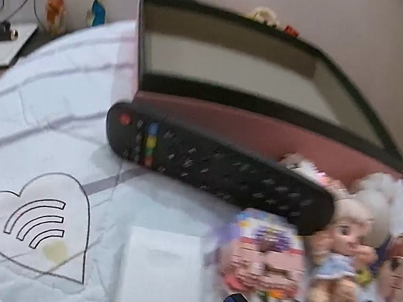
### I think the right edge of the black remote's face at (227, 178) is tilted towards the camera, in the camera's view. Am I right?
Yes

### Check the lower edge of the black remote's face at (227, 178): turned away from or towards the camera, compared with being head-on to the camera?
Away

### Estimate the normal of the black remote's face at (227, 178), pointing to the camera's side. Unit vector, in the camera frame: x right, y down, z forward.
x=-0.22, y=0.53, z=-0.82

